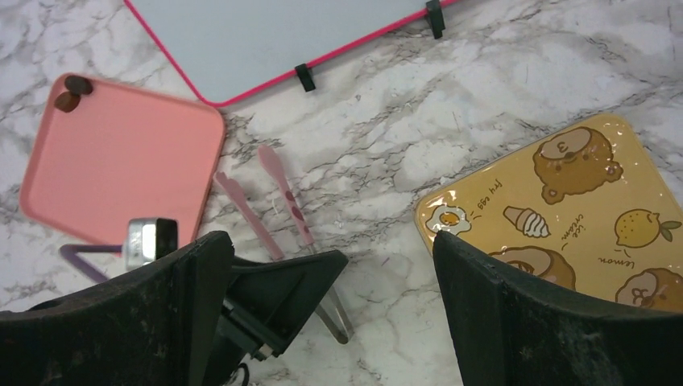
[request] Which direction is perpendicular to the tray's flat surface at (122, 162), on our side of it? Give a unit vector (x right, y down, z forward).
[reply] (-0.26, -0.09, -0.96)
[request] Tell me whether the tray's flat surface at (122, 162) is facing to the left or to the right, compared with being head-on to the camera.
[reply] Left
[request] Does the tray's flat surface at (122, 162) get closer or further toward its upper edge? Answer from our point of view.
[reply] Further
